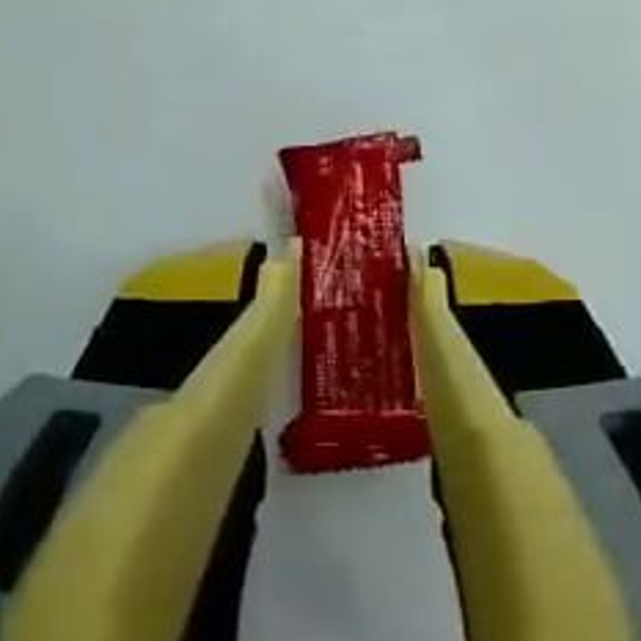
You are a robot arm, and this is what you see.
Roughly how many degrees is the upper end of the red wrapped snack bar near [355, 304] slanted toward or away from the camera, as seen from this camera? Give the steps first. Ends: upper [346, 135]; lower [365, 470]
Axis, lower to upper (right, down, forward): x=-0.03, y=-0.98, z=0.21
Result: 15 deg away.
